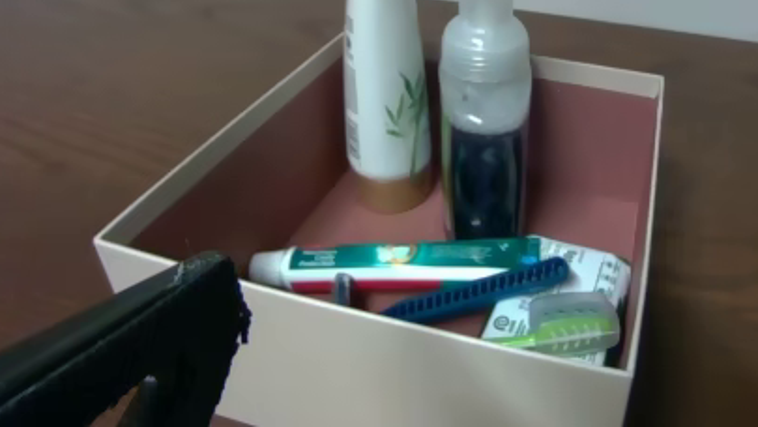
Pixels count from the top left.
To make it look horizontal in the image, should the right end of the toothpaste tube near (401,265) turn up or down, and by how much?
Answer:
turn it down by 3 deg
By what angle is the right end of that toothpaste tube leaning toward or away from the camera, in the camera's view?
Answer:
toward by 16 deg
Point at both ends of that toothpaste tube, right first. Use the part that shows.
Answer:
(541,259) and (249,272)
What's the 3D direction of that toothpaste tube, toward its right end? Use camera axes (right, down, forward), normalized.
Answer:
(0.95, -0.03, -0.30)
